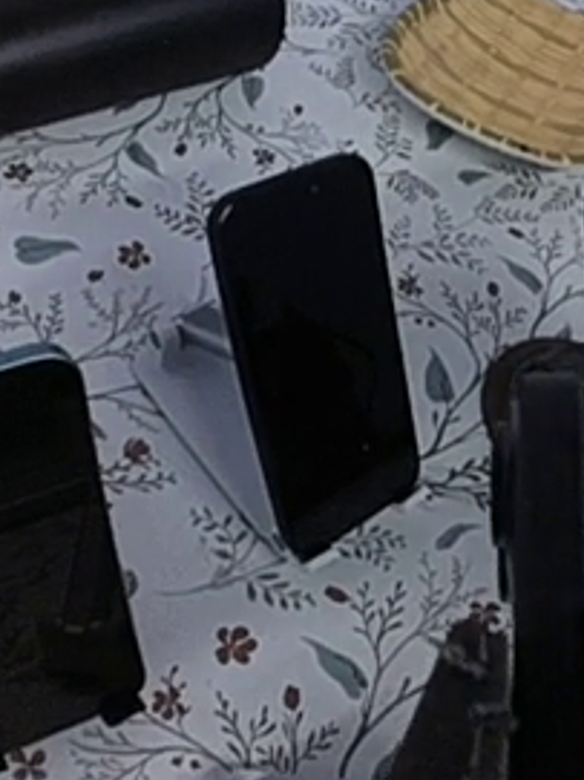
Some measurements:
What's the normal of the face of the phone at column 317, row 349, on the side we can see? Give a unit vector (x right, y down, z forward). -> x=0.59, y=0.28, z=-0.76
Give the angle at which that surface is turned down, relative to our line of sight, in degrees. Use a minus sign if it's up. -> 18
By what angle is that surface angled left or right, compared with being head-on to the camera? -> 39° right
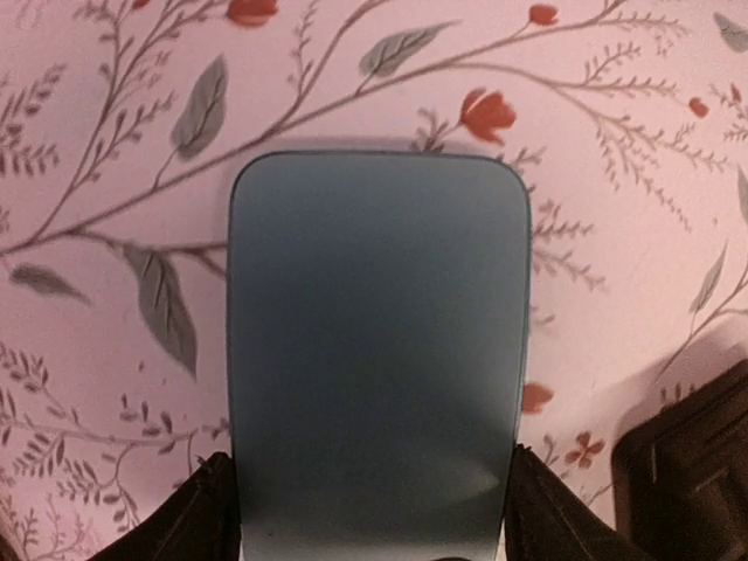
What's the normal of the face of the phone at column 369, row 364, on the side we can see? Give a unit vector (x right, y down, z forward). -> x=0.01, y=0.01, z=-1.00
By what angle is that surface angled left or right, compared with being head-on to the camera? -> 0°
